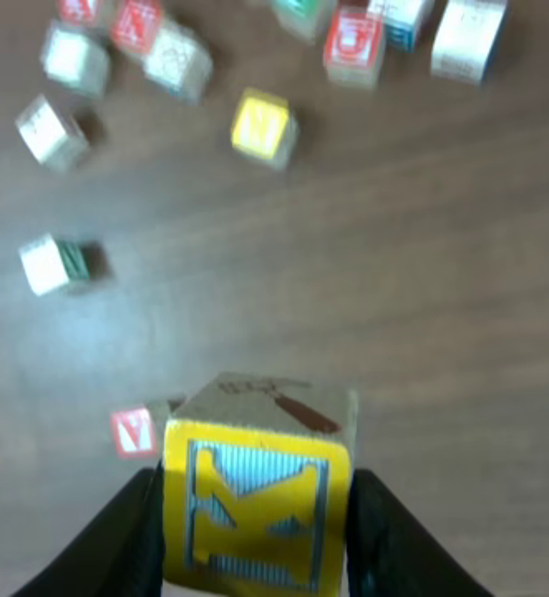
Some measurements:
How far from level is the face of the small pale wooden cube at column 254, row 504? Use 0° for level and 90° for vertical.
9°
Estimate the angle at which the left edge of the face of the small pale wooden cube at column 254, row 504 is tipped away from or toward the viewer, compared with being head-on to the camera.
12° away
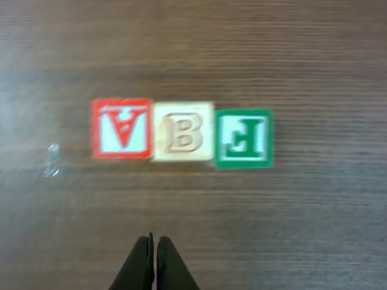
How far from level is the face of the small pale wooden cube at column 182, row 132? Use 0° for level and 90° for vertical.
0°
